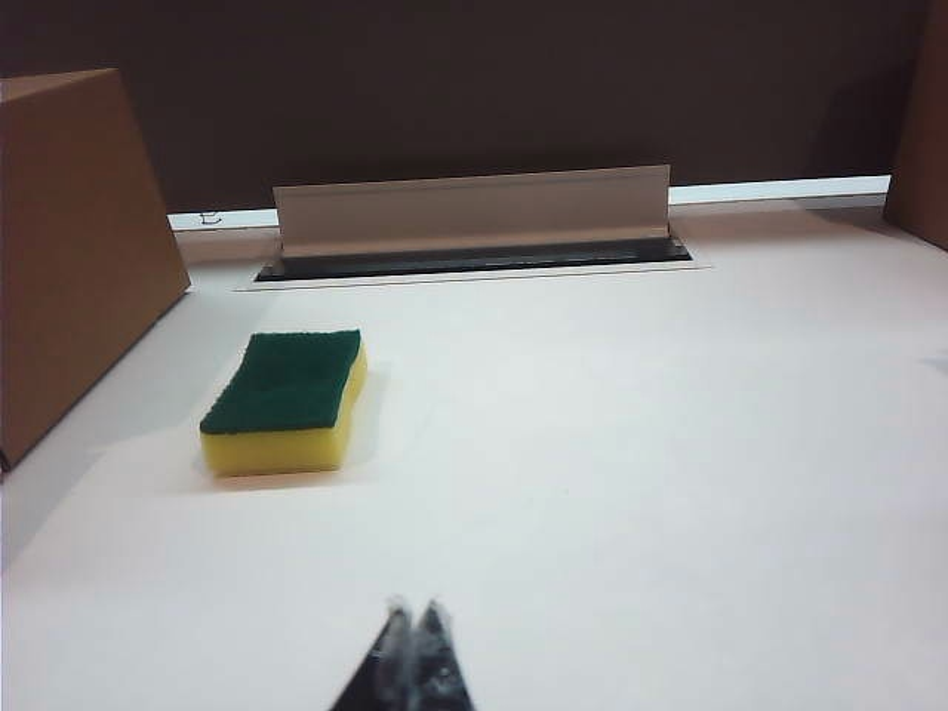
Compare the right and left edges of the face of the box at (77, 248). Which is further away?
right
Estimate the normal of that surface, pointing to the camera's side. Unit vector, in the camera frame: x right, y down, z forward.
x=0.99, y=-0.04, z=-0.09
